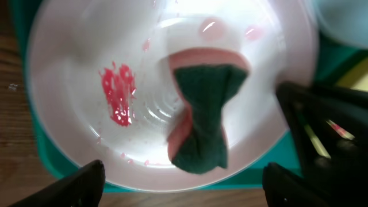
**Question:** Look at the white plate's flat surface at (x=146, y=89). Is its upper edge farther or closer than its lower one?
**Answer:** Closer.

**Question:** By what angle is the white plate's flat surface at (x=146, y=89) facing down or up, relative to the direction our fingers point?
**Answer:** 5 degrees down.

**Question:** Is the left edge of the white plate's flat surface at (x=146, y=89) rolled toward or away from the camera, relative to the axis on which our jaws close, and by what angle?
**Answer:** 11 degrees toward.

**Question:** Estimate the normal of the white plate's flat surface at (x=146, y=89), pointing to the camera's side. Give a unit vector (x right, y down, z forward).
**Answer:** [0.18, 0.50, -0.85]

